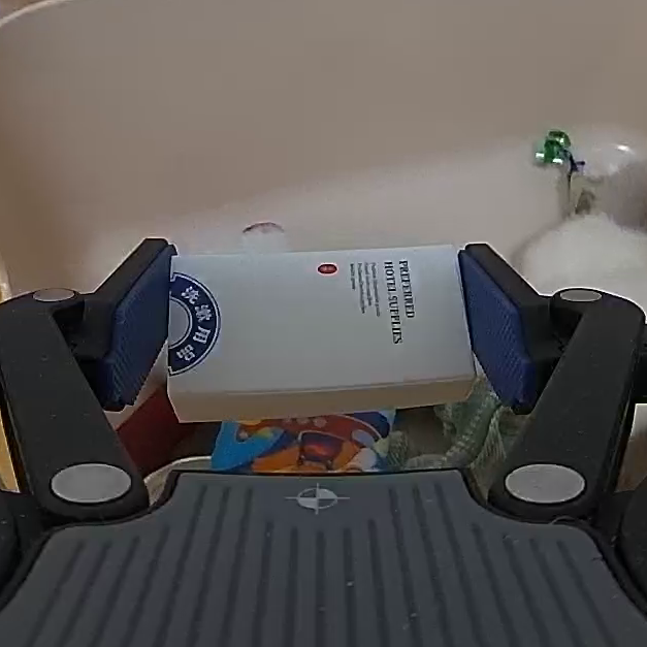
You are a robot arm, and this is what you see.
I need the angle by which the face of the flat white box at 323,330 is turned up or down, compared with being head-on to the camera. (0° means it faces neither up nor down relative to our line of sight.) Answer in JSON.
{"direction": "up", "degrees": 15}
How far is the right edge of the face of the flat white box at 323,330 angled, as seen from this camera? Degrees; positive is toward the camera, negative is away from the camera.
-2
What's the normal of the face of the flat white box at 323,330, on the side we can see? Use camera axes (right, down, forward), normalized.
(0.04, -0.26, -0.96)
